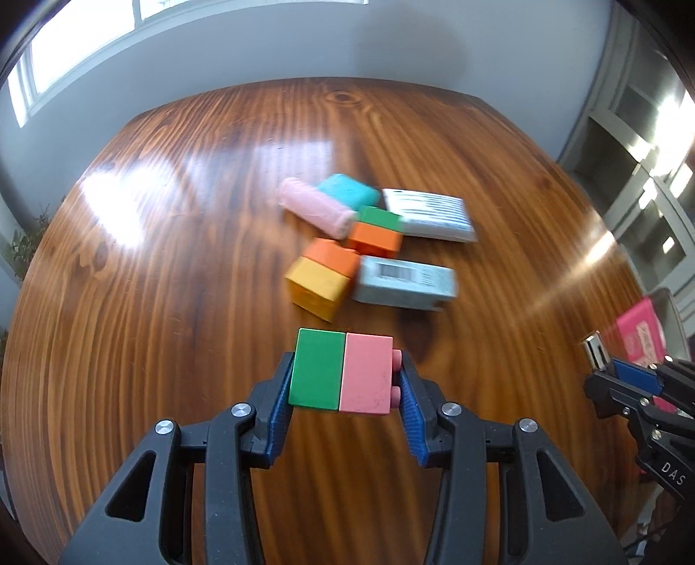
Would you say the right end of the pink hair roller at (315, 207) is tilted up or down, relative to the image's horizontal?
Down
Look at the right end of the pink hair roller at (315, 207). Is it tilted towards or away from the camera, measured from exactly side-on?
Towards the camera
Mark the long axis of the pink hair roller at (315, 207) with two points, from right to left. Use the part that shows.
(350, 230) and (280, 185)
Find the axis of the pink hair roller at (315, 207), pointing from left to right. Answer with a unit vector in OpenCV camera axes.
x=0.76, y=0.58, z=-0.28
